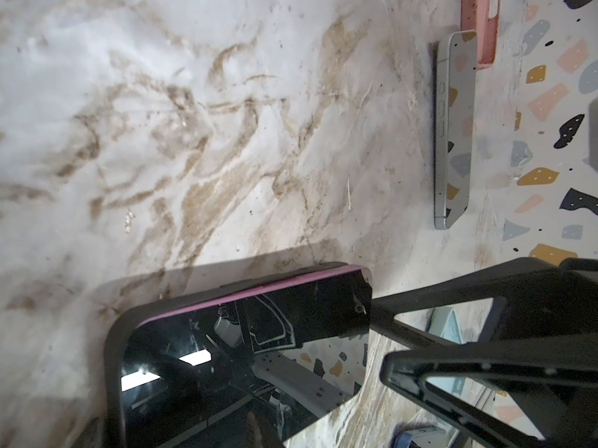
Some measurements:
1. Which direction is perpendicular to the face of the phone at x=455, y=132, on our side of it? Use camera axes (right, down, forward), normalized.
(0.81, 0.03, -0.59)
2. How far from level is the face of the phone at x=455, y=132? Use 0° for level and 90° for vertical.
3°
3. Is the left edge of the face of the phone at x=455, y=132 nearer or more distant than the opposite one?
nearer
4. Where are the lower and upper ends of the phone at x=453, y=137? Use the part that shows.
x=452, y=229 and x=455, y=32
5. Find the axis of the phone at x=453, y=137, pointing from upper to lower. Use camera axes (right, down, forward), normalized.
(0.18, 0.94, 0.30)
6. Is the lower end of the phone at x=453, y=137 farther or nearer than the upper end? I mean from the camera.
farther
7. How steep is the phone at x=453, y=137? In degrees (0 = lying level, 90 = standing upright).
1°
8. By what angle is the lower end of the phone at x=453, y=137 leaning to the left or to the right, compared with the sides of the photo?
1° left
